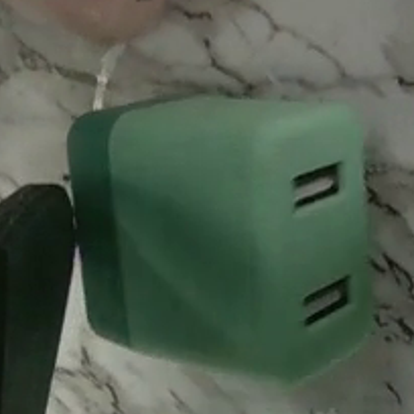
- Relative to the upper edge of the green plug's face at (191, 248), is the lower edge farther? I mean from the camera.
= Yes
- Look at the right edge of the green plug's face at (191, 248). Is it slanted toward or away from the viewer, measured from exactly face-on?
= Toward the viewer
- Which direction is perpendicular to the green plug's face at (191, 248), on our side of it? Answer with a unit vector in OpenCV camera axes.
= x=-0.56, y=0.27, z=-0.78
